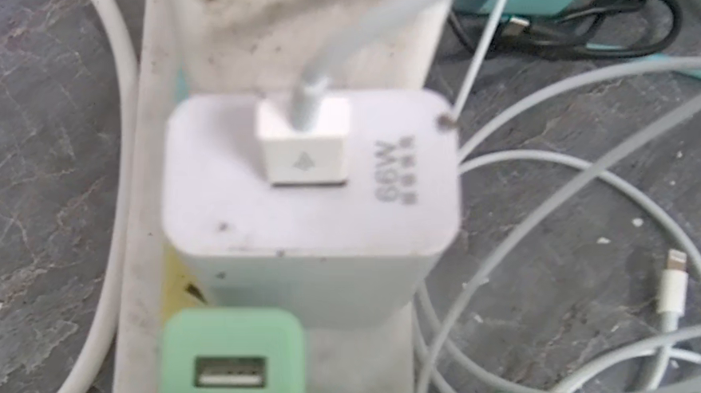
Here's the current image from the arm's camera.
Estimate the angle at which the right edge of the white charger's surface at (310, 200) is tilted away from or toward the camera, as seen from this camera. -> 0 degrees
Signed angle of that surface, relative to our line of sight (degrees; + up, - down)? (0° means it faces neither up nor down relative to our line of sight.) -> 25
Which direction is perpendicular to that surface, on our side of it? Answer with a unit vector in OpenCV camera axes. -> [0.07, -0.43, -0.90]
